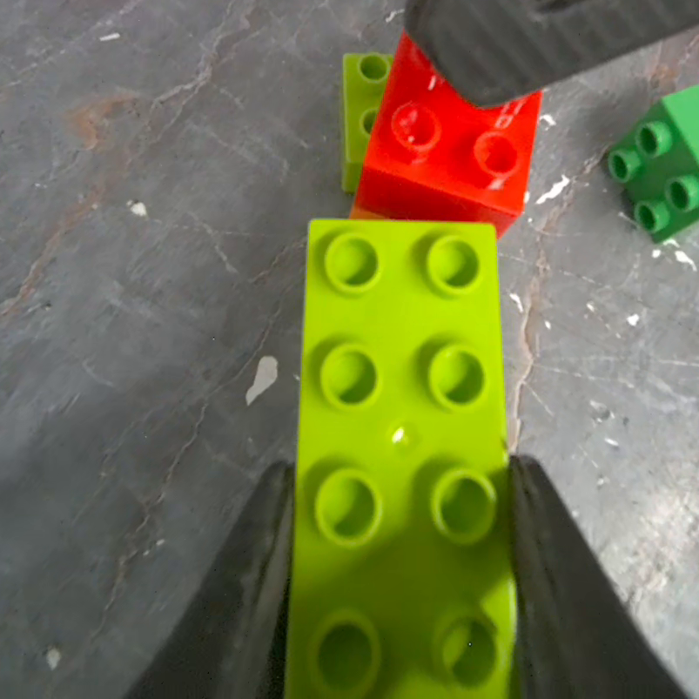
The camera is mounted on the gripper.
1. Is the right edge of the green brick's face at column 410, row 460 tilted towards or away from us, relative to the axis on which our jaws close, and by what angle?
Away by 6°.
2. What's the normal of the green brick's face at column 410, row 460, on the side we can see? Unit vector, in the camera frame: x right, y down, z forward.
[0.03, -0.12, -0.99]
